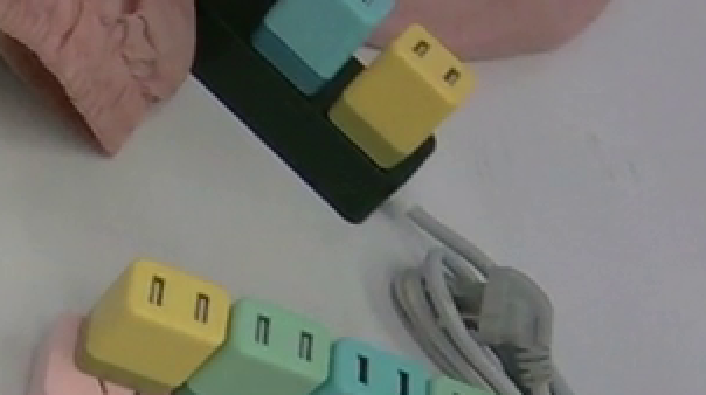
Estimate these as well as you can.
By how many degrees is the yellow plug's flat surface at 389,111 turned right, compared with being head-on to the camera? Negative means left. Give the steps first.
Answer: Normal (right, down, forward): (-0.31, 0.46, -0.83)
Result: -18
